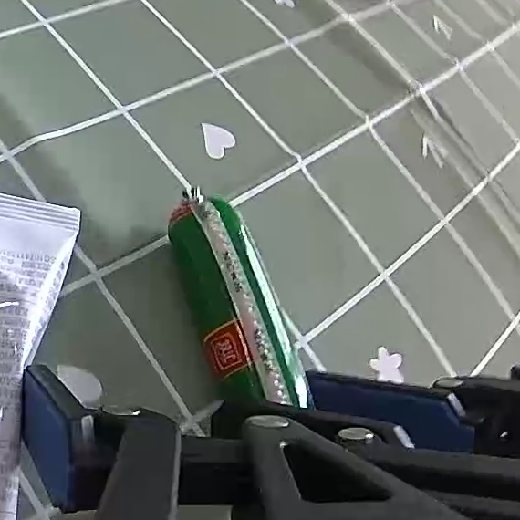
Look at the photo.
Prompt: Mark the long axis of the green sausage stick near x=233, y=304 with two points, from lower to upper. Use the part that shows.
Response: x=268, y=422 and x=192, y=189

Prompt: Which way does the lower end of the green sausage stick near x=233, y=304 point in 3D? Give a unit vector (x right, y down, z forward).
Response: [0.34, 0.88, -0.32]

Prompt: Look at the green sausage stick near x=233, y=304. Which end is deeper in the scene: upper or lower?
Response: upper

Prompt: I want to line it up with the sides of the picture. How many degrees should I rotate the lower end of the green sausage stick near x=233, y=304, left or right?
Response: turn it left by 18 degrees

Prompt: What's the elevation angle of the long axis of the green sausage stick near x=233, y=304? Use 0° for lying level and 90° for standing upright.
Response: 2 degrees

